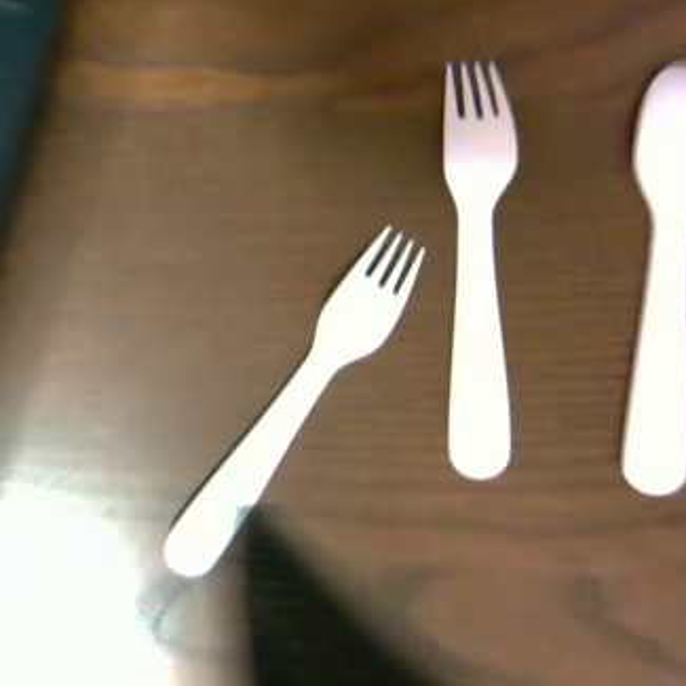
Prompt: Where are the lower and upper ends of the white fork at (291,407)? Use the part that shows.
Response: (173,570) and (411,241)

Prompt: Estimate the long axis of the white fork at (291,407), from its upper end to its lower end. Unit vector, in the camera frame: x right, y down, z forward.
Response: [-0.57, 0.82, -0.05]

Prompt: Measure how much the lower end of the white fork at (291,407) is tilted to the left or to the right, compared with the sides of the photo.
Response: 36° to the left

